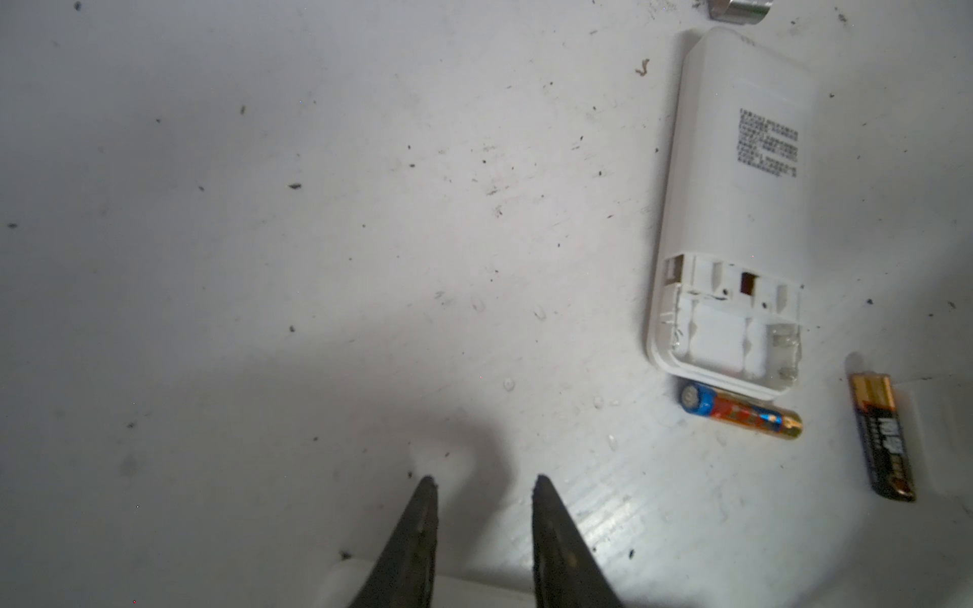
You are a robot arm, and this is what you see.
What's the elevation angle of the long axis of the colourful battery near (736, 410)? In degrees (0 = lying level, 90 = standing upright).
0 deg.
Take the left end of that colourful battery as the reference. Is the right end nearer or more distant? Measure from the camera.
More distant.
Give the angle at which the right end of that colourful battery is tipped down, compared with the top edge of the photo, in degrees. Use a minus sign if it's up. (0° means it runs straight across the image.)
17
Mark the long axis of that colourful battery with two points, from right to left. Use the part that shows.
(802, 430) and (681, 393)
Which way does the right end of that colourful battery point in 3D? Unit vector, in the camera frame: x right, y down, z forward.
[0.95, 0.29, 0.15]
